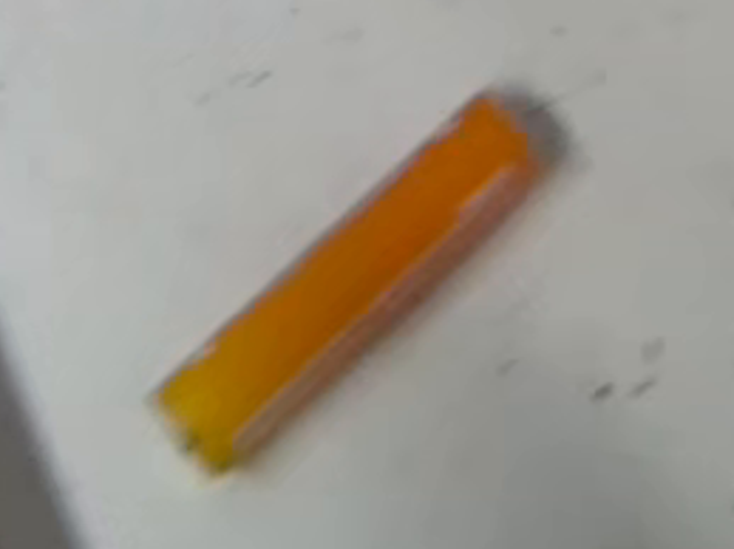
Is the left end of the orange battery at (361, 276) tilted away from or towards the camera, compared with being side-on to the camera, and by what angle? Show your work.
Ends: left (183, 440); right (530, 120)
Axis, right to left (right, down, forward): x=-0.77, y=0.64, z=-0.06
Result: 3° towards the camera
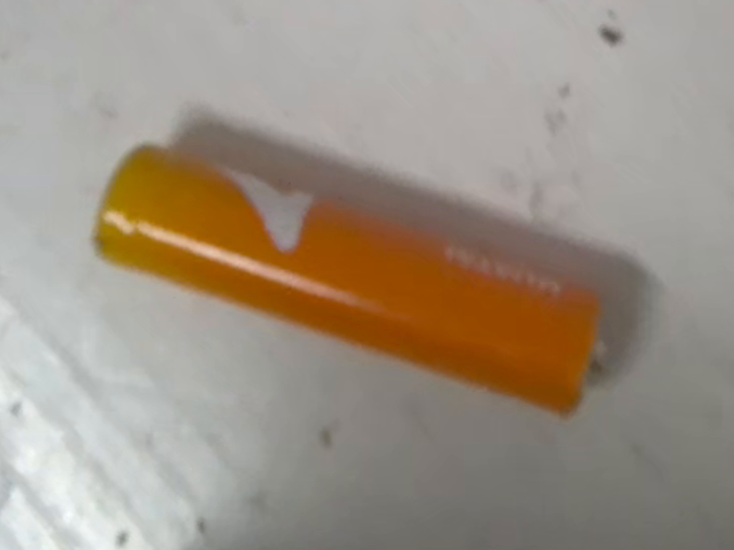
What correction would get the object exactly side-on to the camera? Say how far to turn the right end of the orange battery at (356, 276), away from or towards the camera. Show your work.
Ends: right (593, 355); left (105, 194)
Axis, left to right (right, down, forward): x=0.95, y=0.31, z=-0.10
Result: turn it 6° away from the camera
